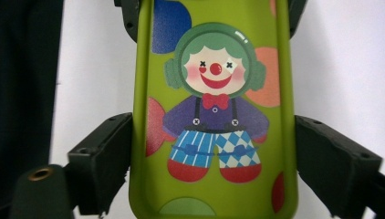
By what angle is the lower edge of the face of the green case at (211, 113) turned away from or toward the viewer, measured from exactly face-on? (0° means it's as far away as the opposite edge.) 6° toward
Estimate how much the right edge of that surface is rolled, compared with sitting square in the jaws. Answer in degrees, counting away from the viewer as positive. 0
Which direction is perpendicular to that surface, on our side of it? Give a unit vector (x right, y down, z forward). x=0.01, y=-0.13, z=-0.99
